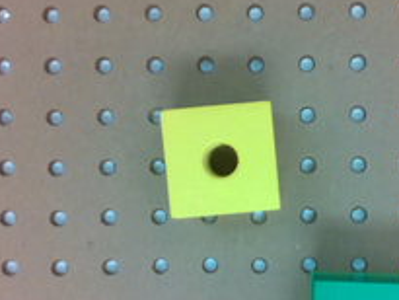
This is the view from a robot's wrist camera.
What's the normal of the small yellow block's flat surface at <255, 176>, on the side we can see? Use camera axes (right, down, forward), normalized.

(-0.10, -0.02, -0.99)

